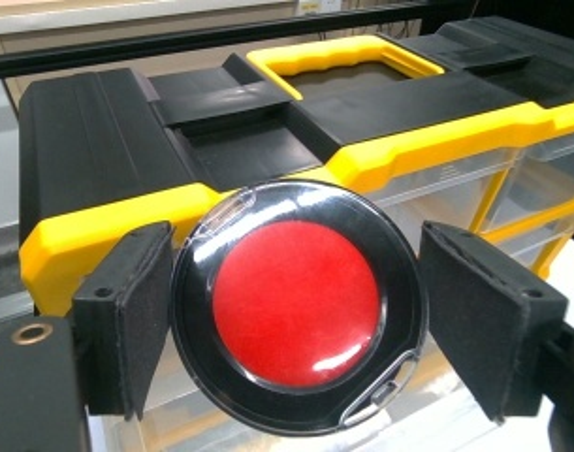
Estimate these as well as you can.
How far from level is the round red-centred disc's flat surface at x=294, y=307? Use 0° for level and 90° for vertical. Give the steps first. Normal (right, down, forward): [0.09, -0.33, -0.94]
Up: [0.06, -0.75, -0.65]
Result: 30°
